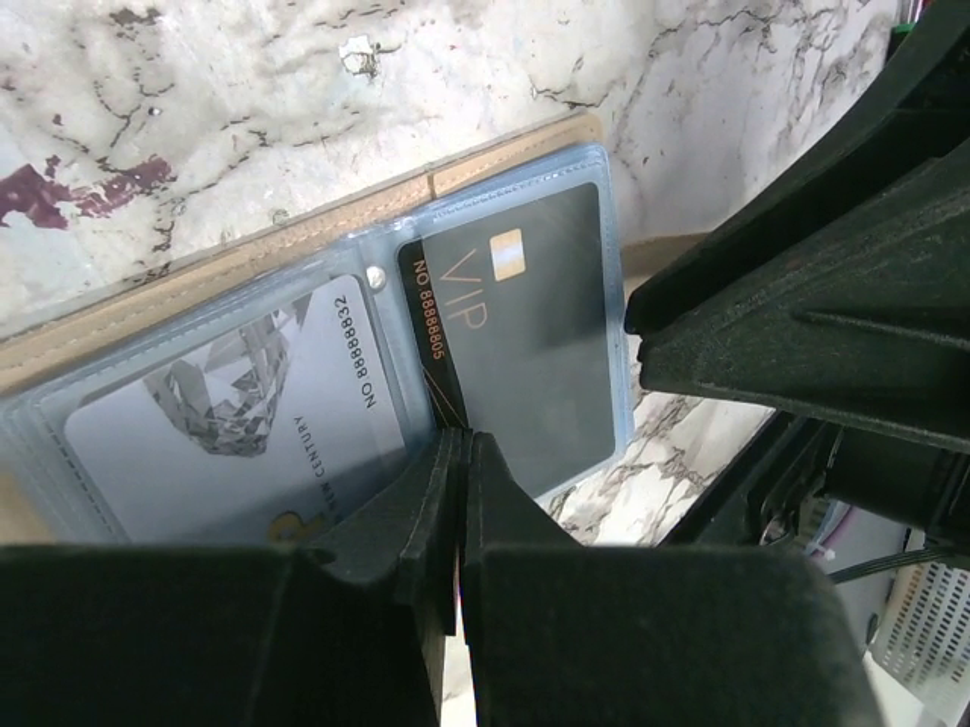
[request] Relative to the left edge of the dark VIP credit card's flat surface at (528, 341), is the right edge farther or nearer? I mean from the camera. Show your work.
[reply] Normal (right, down, forward): x=0.59, y=0.27, z=-0.76
Result: farther
